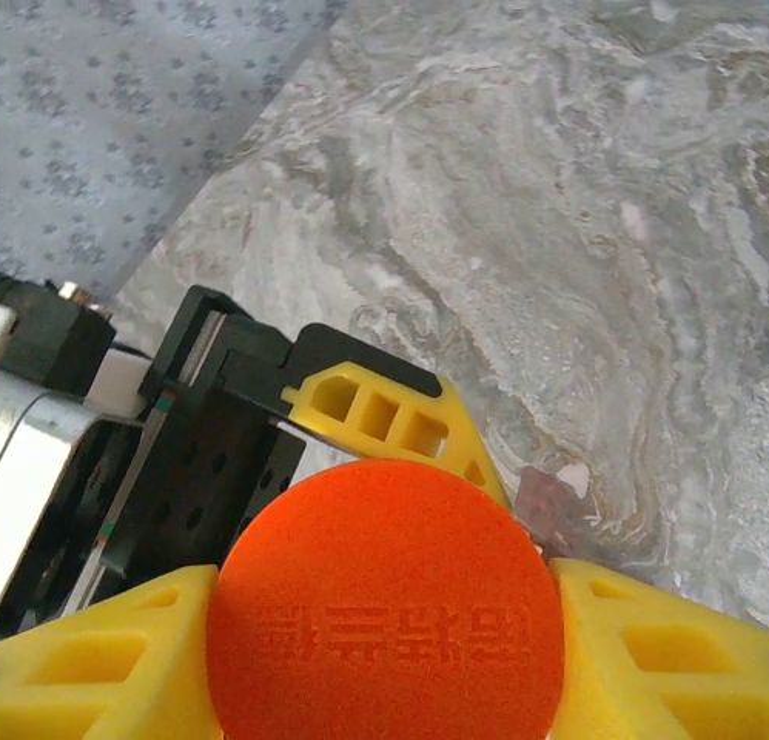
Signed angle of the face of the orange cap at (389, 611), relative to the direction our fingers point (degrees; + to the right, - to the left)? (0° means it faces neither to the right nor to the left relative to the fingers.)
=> -1
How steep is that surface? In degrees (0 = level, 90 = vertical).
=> 30°.
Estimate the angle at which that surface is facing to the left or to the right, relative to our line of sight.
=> 0°.
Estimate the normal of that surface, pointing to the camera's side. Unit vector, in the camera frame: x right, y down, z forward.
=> (0.00, -0.25, -0.97)
